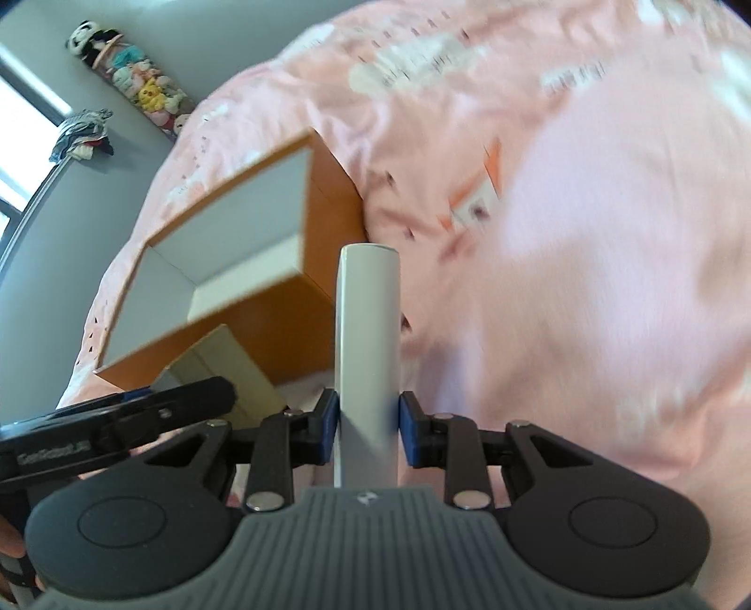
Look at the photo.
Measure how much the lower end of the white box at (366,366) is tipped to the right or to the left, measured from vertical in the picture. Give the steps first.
Ends: lower (364,488); upper (368,243)
Result: to the left by 1 degree
